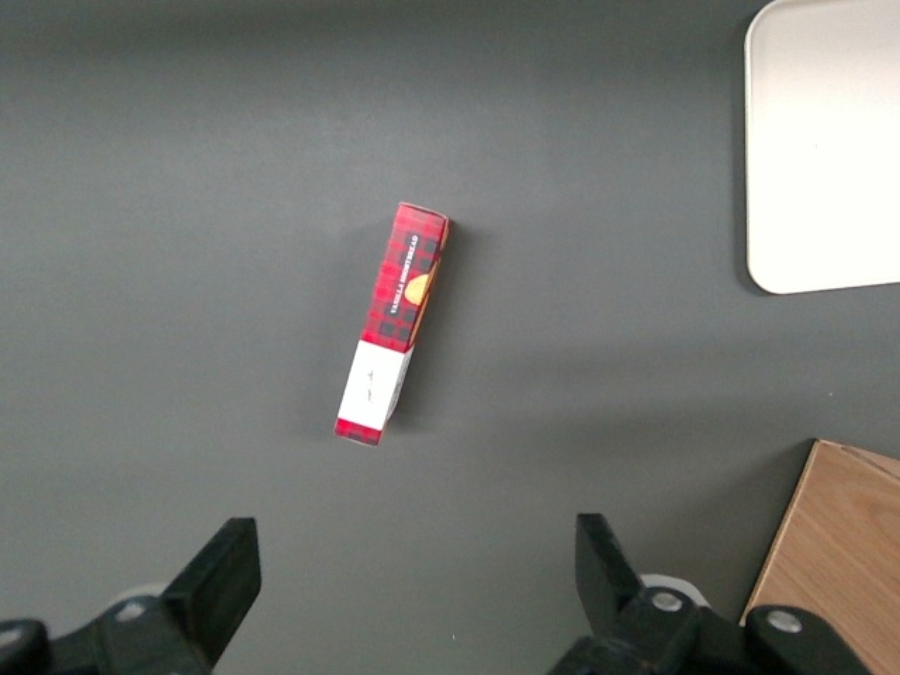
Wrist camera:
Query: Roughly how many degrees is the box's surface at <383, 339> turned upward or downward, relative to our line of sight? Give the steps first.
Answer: Normal (right, down, forward): x=-0.04, y=0.17, z=-0.98
Result: downward by 10°
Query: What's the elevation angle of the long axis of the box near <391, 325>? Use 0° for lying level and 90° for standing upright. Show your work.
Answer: Ends: lower <357, 441>; upper <425, 209>
Axis, upper to lower (right, down, forward): x=-0.30, y=0.94, z=0.18
Up: x=-0.06, y=0.18, z=-0.98
Result: 0°
